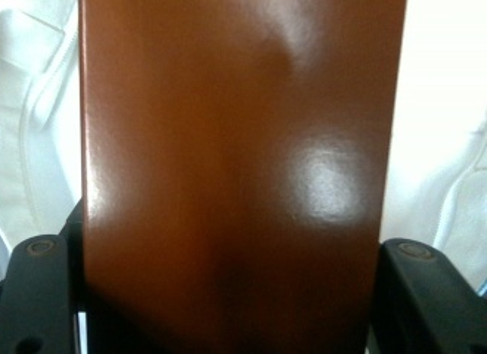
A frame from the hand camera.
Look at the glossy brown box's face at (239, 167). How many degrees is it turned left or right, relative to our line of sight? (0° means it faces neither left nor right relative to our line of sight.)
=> 9 deg right
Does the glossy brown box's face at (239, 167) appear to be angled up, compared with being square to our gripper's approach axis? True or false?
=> true
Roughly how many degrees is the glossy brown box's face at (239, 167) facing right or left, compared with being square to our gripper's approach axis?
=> 3 deg left
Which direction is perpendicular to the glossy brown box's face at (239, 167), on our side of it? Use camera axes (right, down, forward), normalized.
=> [0.17, 0.14, -0.98]
